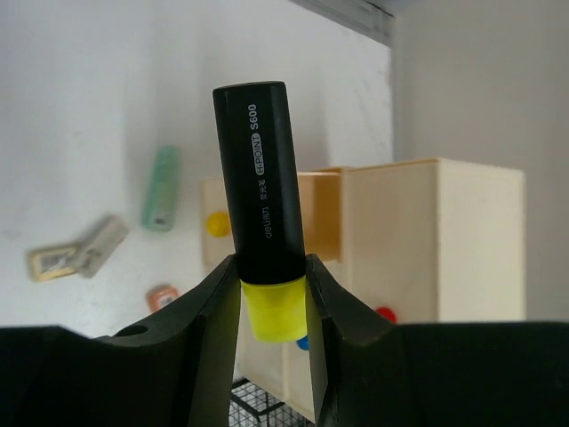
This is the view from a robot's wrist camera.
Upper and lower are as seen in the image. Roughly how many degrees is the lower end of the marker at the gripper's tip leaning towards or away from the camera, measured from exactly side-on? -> 22° away
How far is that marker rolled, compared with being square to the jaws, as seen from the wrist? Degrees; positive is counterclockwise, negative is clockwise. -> 7
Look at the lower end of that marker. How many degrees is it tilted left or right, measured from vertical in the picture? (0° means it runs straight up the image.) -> 8° right
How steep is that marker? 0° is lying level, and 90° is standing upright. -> 10°
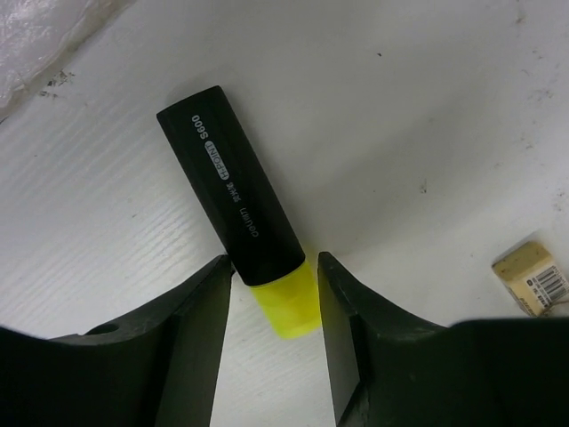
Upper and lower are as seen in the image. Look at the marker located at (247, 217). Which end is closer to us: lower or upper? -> upper
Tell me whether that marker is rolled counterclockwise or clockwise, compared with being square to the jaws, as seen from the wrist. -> counterclockwise
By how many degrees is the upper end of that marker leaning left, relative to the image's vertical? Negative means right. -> 27
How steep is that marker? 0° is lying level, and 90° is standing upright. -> 5°
